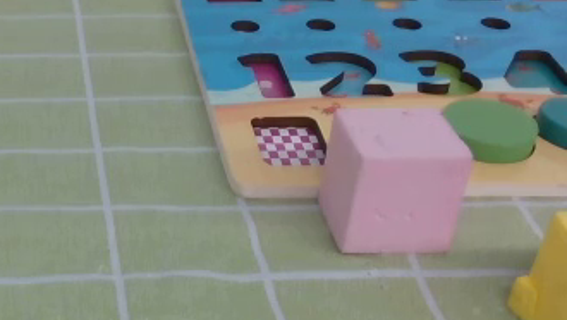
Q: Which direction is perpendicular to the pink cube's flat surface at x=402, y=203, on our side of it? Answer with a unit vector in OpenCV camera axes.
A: [0.22, 0.47, -0.85]
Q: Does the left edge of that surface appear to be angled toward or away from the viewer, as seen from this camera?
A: Toward.
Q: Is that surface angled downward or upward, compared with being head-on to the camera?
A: Down.
